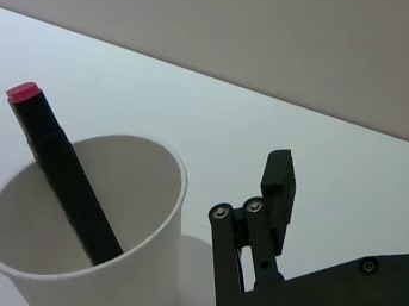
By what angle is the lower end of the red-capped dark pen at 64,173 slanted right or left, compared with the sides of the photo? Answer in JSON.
{"direction": "right", "degrees": 26}
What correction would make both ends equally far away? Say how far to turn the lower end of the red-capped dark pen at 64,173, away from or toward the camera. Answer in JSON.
{"turn": "toward", "degrees": 22}
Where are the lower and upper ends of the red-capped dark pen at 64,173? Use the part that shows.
107,262 and 20,84
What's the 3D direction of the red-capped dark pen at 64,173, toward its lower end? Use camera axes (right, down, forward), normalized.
(0.34, 0.84, 0.42)
